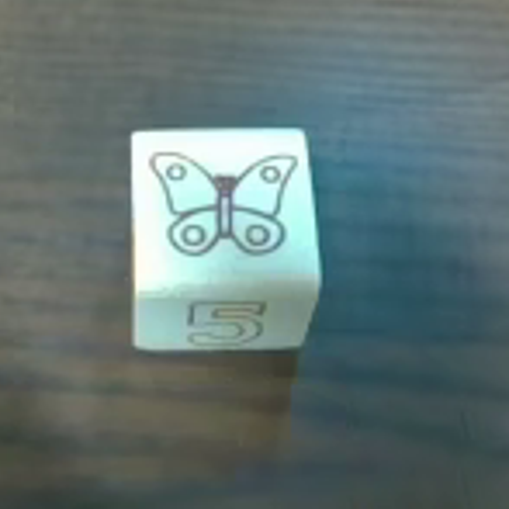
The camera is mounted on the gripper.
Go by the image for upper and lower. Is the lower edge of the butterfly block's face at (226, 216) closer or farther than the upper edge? Closer.
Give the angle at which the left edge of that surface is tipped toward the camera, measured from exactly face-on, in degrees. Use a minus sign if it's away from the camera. 4
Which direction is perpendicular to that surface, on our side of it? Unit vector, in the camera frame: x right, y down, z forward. (0.08, -0.37, -0.92)
